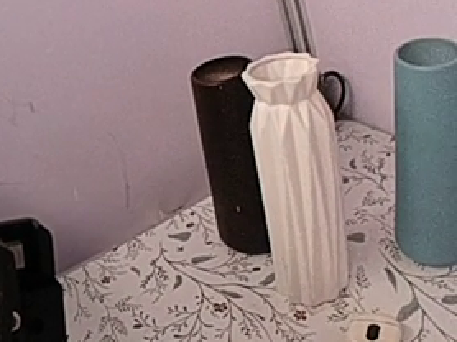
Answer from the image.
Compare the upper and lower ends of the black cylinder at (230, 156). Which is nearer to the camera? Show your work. Ends: lower (241, 255); upper (213, 58)
Axis, upper to lower (right, down, forward): x=0.12, y=0.87, z=0.49
Result: Upper
